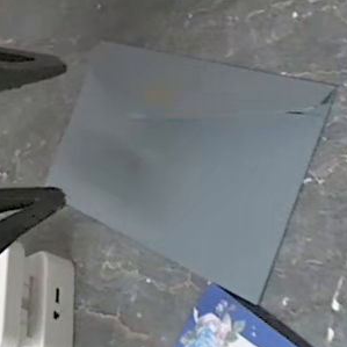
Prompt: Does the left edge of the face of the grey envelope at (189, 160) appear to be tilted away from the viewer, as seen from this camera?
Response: Yep.

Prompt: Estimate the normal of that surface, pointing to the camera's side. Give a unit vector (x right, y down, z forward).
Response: x=-0.70, y=-0.29, z=-0.65

